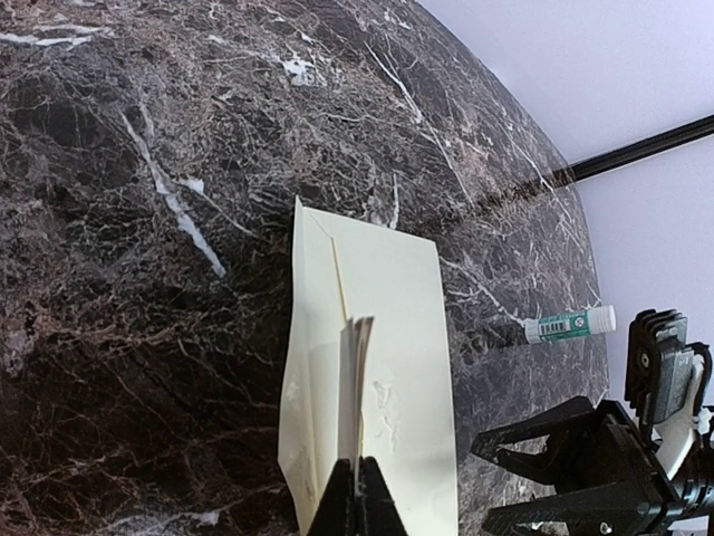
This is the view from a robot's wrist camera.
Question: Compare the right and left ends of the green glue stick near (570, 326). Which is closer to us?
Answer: Right

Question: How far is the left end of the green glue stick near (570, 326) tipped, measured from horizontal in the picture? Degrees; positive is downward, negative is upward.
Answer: 10

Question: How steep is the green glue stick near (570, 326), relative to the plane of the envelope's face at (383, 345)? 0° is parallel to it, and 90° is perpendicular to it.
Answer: 89°

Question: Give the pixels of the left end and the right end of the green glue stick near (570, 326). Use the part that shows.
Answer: (525, 333) and (615, 317)

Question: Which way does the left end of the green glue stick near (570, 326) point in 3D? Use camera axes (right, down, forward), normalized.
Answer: (-0.67, 0.23, 0.71)

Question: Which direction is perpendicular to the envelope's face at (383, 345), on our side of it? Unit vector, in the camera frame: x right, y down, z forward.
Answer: (0.67, -0.24, -0.70)

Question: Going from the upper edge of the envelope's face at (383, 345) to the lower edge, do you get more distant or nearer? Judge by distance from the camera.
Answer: Nearer

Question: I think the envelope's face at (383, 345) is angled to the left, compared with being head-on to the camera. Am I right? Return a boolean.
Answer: False

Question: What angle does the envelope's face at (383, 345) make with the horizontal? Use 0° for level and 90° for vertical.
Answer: 1°

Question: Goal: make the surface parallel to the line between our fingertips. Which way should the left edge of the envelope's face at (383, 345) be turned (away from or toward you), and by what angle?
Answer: Turn it away from me by 42°

